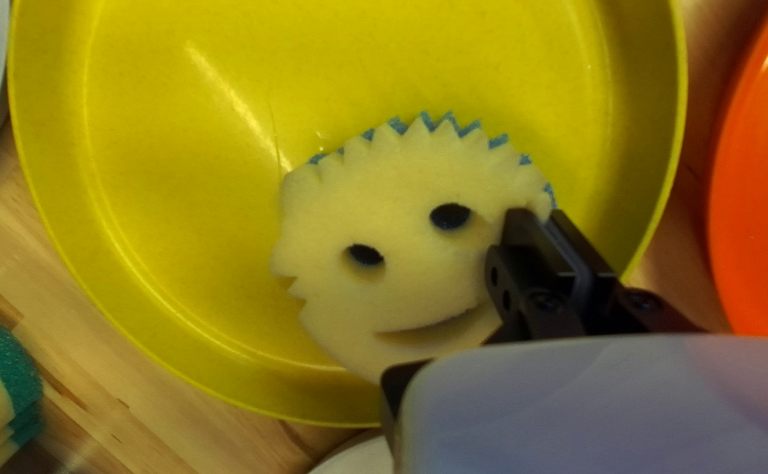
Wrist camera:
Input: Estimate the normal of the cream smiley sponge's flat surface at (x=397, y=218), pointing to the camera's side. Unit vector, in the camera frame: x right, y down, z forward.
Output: x=-0.09, y=0.38, z=-0.92
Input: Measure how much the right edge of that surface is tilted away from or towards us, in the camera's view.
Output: Towards by 4°
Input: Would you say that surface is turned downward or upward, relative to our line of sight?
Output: Down
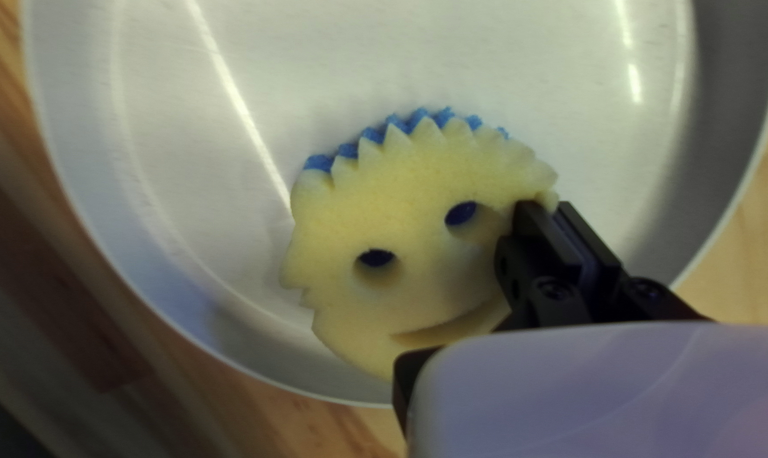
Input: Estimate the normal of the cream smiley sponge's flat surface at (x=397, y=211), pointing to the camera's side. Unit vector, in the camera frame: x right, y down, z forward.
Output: x=0.01, y=0.41, z=-0.91
